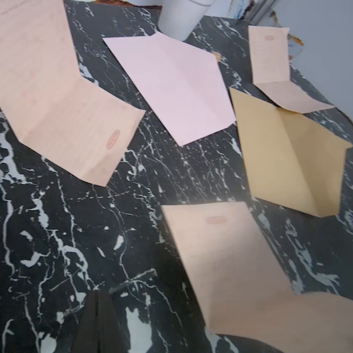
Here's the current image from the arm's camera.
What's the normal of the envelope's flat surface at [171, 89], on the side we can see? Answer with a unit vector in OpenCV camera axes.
(0.51, -0.47, -0.72)
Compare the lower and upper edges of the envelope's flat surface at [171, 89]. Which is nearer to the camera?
Lower
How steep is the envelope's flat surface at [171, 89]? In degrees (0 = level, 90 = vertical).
2°
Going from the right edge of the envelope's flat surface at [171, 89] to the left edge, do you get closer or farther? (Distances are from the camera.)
Closer
